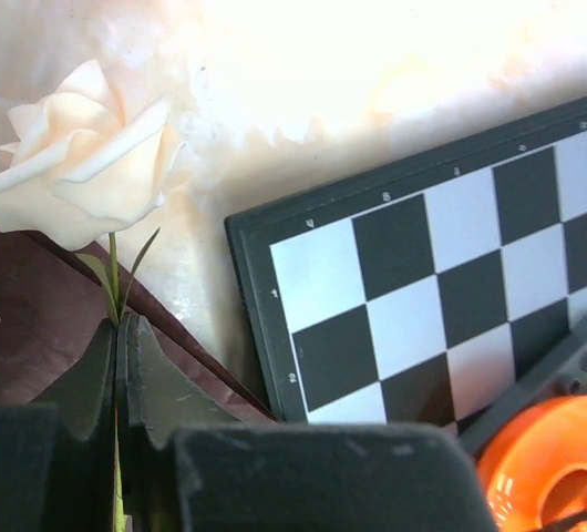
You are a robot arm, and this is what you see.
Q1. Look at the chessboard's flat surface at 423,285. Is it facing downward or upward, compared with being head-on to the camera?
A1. Downward.

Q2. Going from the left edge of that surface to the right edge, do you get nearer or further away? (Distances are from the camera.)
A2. Further away.

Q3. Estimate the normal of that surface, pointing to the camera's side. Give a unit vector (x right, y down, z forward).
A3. [0.56, 0.15, -0.81]

